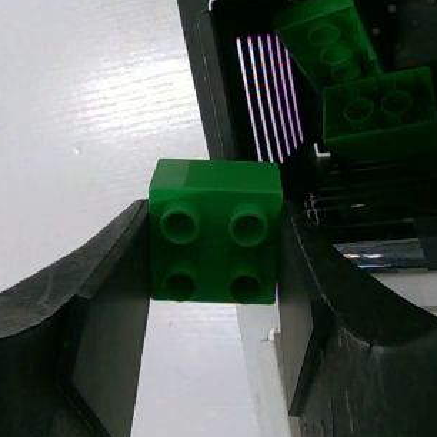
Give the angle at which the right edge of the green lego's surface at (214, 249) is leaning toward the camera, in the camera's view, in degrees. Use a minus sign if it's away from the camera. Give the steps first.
Normal (right, down, forward): x=-0.03, y=0.45, z=-0.89
Result: 3
